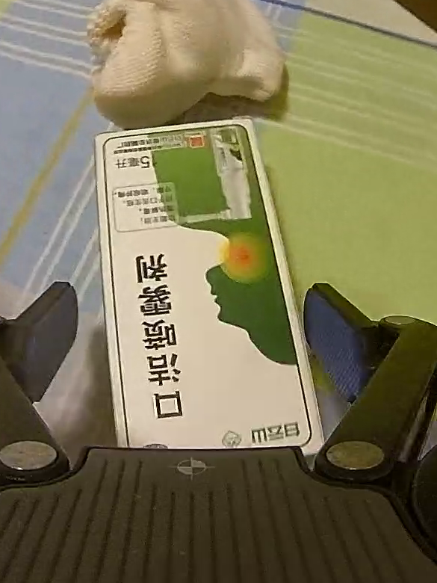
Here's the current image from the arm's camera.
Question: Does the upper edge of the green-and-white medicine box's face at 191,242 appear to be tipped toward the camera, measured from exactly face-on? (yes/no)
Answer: No

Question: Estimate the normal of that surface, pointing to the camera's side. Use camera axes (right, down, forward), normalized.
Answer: [0.03, -0.34, -0.94]

